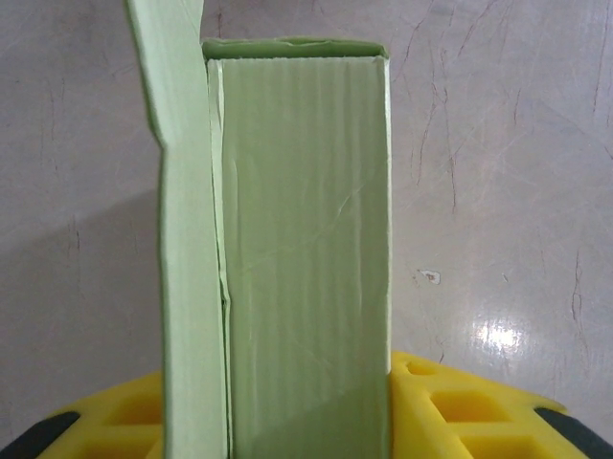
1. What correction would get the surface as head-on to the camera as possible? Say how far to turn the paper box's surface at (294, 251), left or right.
0°
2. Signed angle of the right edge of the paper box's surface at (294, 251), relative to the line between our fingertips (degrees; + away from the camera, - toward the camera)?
1
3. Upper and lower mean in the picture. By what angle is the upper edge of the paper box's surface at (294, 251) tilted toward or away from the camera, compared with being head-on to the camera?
toward by 3°
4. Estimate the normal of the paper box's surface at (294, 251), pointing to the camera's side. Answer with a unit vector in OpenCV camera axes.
[0.03, 0.00, -1.00]
